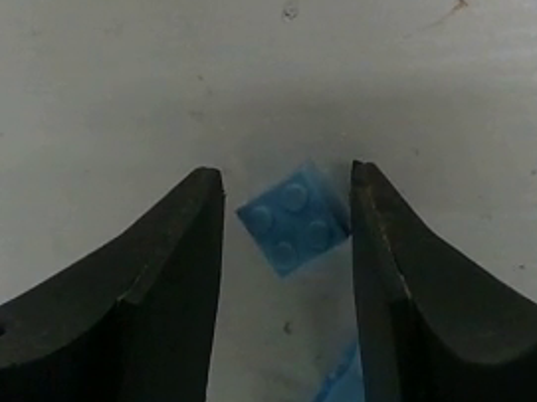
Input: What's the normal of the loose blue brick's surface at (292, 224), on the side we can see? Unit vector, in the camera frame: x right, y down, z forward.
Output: [-0.26, 0.15, -0.95]
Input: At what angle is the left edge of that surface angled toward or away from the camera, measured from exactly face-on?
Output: away from the camera by 14 degrees
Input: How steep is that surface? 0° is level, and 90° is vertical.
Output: 4 degrees
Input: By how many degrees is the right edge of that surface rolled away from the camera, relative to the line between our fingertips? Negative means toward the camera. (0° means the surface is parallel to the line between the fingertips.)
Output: -12
